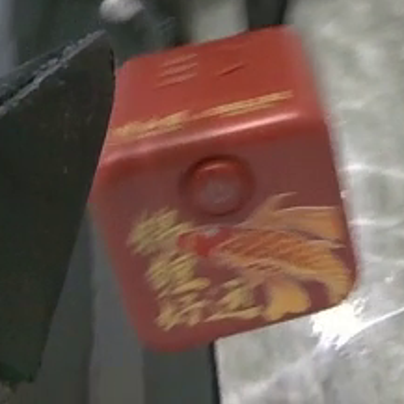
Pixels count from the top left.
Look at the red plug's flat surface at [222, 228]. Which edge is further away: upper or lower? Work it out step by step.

Normal (right, down, forward): [0.02, 0.55, -0.84]
Result: the lower edge

